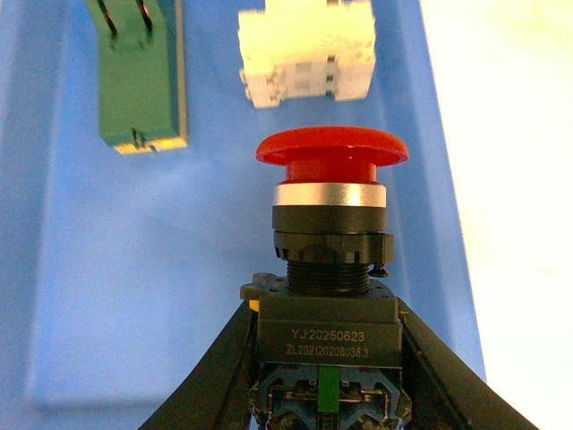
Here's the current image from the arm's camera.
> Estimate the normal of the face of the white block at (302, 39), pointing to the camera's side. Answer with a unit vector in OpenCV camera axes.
[-0.05, -0.21, -0.98]
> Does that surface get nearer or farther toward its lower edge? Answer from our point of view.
nearer
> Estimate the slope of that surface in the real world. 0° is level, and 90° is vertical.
3 deg
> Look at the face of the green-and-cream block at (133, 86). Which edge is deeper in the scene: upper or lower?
the upper edge
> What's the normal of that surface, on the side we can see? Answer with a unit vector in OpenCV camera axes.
[-0.02, -0.20, -0.98]
